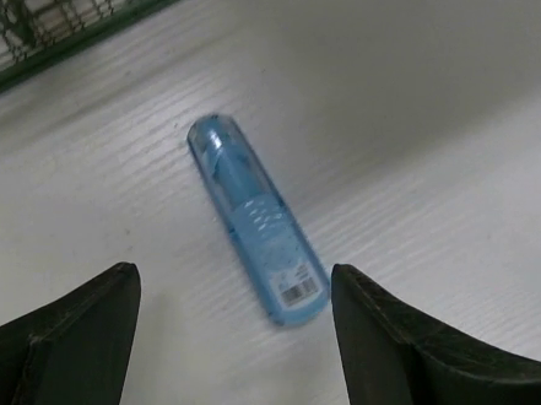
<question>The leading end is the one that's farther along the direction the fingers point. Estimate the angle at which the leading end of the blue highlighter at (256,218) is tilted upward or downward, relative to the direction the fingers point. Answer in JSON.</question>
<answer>{"direction": "up", "degrees": 33}</answer>
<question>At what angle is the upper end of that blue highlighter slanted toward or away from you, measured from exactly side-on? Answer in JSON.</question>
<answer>{"direction": "away", "degrees": 5}</answer>
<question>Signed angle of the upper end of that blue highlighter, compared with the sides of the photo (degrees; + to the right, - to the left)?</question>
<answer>-27</answer>
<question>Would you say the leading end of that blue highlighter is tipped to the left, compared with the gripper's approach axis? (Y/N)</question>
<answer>Y</answer>
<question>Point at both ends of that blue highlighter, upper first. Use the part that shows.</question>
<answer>(205,115) and (308,320)</answer>
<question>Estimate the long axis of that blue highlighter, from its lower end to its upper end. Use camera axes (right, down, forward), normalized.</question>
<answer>x=-0.45, y=-0.89, z=0.11</answer>
